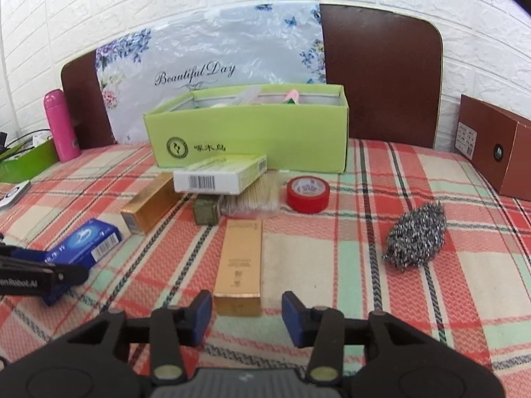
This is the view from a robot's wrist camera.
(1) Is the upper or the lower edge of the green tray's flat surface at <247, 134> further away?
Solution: lower
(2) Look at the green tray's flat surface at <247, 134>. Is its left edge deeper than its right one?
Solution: yes
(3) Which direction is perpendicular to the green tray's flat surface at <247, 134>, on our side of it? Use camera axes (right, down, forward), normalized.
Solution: (-0.23, 0.57, -0.79)
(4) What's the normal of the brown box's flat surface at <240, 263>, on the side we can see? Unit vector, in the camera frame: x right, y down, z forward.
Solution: (-0.04, -0.85, -0.53)
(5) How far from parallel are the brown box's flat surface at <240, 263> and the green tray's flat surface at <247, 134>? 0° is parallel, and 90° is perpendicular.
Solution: 87 degrees
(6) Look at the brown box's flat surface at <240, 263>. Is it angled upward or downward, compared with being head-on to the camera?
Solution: up
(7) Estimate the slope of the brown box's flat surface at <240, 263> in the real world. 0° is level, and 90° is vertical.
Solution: 1 degree
